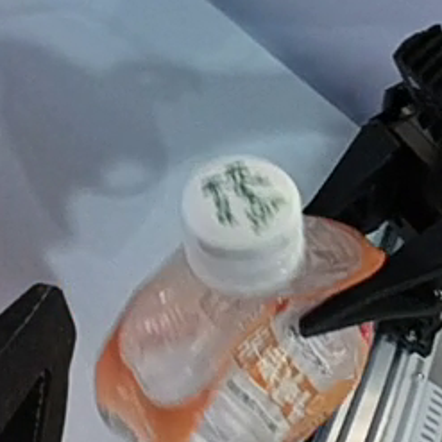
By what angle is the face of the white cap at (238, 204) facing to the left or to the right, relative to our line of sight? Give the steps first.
Normal (right, down, forward): (-0.10, -0.44, -0.89)
Result: 5 deg to the left.
